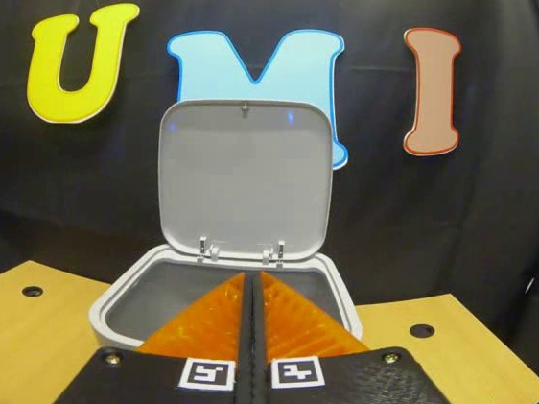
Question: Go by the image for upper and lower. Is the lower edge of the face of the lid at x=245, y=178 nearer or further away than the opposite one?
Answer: further away

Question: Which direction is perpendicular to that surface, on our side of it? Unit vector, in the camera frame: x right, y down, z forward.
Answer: x=-0.01, y=0.40, z=-0.91

